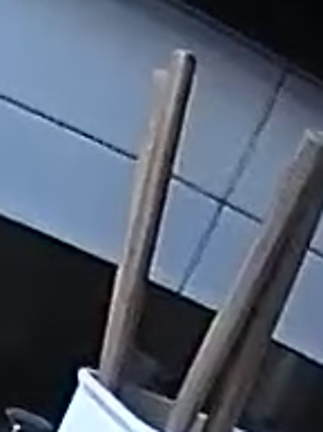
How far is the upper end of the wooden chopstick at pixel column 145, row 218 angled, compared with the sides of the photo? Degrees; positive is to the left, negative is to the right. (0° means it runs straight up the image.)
-12
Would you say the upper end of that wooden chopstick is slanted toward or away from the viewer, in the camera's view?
away
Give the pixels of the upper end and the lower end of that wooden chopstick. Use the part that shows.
column 181, row 49 and column 106, row 388
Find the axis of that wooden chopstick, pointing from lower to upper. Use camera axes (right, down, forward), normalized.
x=0.23, y=-0.96, z=0.14
